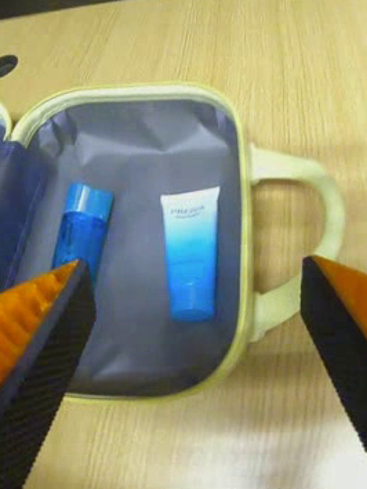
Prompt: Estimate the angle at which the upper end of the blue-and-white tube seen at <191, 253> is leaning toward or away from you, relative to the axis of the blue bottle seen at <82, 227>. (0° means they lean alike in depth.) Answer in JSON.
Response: {"direction": "away", "degrees": 7}

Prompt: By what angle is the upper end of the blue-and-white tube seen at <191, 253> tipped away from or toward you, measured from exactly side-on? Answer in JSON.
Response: {"direction": "away", "degrees": 27}

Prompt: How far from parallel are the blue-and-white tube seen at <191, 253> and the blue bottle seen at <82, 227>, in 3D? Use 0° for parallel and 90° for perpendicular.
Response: 9°

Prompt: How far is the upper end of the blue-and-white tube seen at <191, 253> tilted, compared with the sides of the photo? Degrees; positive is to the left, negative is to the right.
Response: 0

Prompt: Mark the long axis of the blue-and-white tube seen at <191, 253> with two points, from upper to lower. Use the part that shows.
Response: <191, 185> and <190, 321>

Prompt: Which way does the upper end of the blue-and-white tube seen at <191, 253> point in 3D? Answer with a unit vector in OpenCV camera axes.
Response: [0.01, -0.88, 0.47]

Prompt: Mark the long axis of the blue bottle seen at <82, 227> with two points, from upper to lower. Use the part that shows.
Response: <93, 184> and <70, 270>

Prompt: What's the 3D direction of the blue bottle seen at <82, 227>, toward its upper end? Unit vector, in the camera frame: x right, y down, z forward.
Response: [0.10, -0.93, 0.35]

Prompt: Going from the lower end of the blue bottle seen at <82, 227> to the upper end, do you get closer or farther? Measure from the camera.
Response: Farther

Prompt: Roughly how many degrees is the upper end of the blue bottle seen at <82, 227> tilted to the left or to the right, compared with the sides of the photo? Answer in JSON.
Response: {"direction": "right", "degrees": 15}

